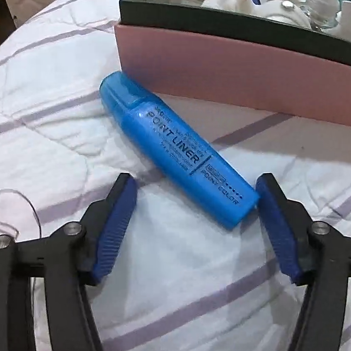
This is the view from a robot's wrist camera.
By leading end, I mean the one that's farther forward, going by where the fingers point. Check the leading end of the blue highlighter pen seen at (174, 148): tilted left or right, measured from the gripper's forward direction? Left
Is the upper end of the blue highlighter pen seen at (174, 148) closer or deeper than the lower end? Deeper
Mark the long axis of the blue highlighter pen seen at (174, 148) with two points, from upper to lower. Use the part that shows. (107, 76) and (243, 217)
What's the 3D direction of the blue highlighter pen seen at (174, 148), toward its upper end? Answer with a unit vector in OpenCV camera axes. x=-0.66, y=-0.71, z=0.23
